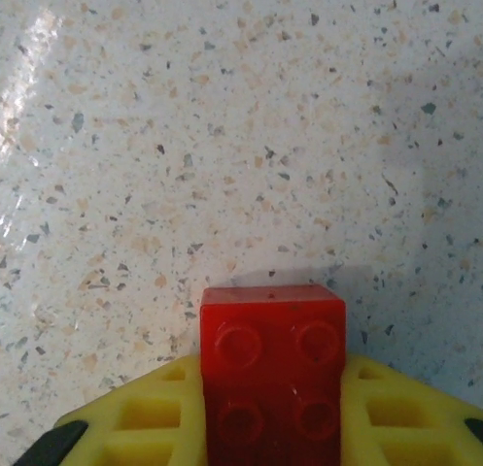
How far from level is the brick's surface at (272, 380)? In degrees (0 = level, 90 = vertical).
6°
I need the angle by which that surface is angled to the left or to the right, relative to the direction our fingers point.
7° to the right
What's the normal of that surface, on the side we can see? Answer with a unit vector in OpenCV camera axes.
x=0.03, y=-0.02, z=-1.00
